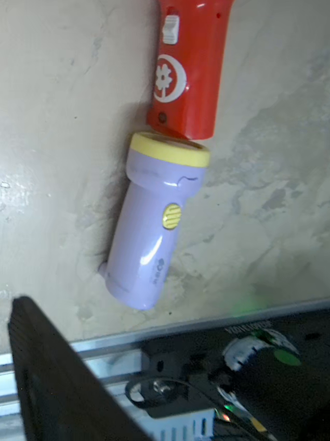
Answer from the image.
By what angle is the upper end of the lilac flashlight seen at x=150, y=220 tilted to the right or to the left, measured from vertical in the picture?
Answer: 16° right
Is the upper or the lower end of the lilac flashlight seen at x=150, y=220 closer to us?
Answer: Upper
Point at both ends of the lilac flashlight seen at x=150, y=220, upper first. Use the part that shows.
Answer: x=174, y=137 and x=126, y=305
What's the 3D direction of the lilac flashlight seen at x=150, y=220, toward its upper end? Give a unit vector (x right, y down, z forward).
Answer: [0.29, -0.91, -0.30]
